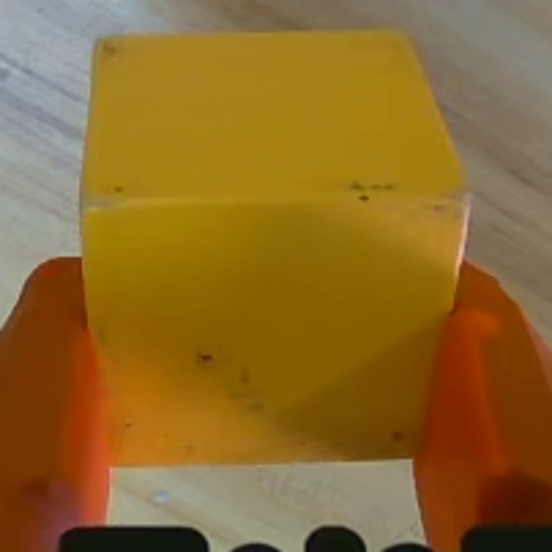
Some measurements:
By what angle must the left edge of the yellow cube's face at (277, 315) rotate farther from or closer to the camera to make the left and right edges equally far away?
Turn it 4° farther from the camera.

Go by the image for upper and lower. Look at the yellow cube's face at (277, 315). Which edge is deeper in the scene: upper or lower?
Lower.

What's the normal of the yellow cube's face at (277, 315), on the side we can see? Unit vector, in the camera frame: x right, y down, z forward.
[0.05, 0.61, -0.79]

